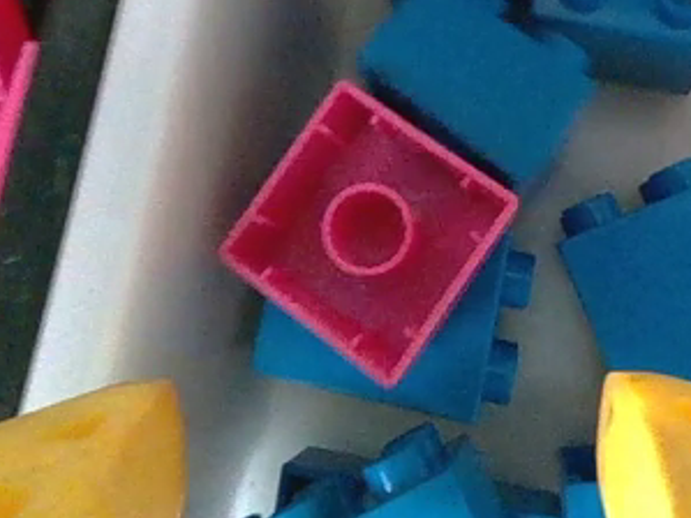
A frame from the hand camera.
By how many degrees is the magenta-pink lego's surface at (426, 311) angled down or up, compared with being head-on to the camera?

Down by 5°

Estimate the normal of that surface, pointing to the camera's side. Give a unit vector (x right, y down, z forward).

(-0.21, 0.03, -0.98)

